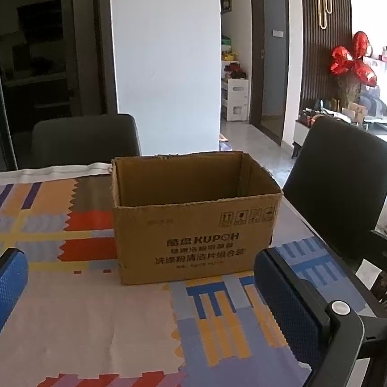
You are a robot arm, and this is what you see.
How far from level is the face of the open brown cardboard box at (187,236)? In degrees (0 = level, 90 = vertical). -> 88°
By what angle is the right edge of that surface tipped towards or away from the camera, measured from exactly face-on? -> 15° away from the camera
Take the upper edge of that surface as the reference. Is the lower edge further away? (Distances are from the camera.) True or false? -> true
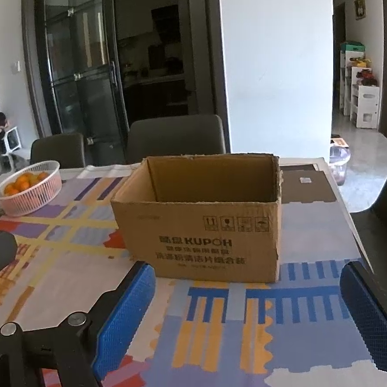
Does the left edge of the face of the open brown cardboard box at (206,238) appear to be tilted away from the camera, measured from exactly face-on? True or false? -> true
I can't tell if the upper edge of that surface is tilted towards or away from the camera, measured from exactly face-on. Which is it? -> towards the camera
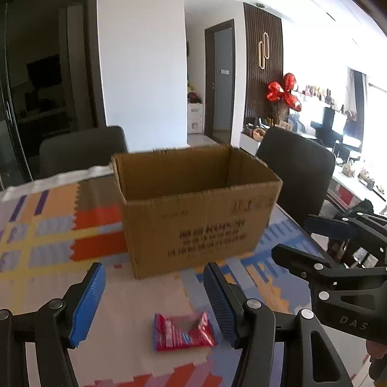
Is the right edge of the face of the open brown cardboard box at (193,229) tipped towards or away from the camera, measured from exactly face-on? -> away from the camera
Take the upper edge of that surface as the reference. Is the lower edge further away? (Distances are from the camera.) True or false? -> true
